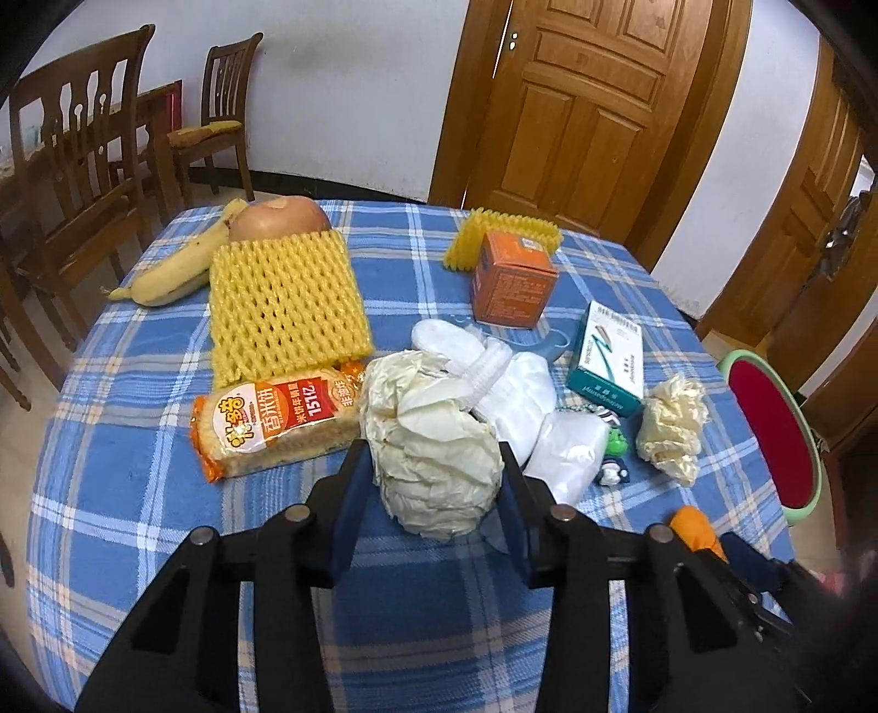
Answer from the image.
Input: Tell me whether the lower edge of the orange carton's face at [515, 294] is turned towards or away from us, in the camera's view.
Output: away
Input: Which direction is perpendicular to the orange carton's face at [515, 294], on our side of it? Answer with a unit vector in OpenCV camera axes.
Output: [0.00, 0.73, -0.68]
